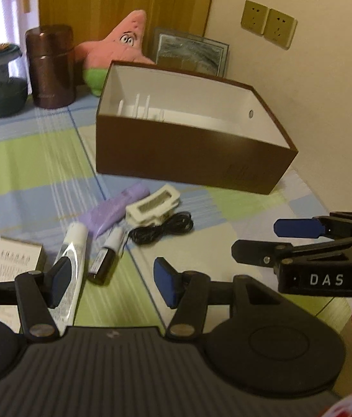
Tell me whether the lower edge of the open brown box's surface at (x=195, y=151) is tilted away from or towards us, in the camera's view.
away from us

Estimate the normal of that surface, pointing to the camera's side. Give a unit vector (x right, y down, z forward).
(0.06, 0.82, -0.57)

